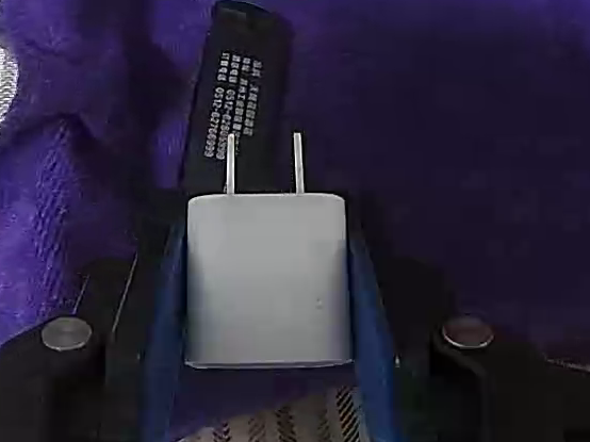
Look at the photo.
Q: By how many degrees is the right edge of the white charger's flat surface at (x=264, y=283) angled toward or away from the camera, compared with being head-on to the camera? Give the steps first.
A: Normal (right, down, forward): [0.05, -0.04, -1.00]
Result: 0 deg
